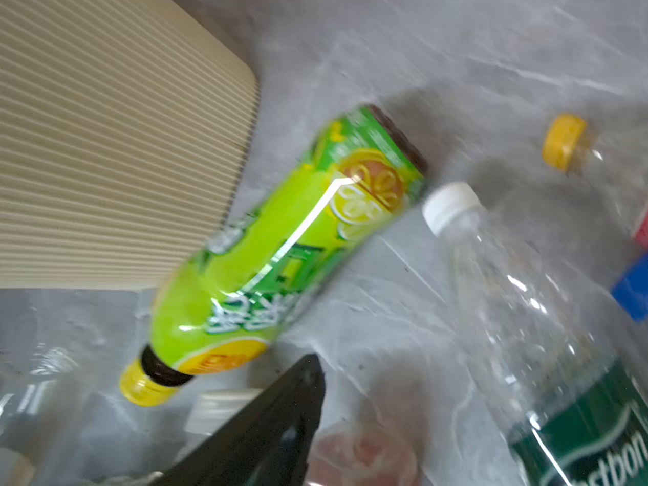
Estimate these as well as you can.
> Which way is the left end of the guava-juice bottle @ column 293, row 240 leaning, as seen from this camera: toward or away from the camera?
Away from the camera.
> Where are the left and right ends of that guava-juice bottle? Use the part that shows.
column 127, row 398 and column 403, row 135
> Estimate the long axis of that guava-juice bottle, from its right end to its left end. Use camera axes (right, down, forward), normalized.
[-0.67, 0.65, 0.35]
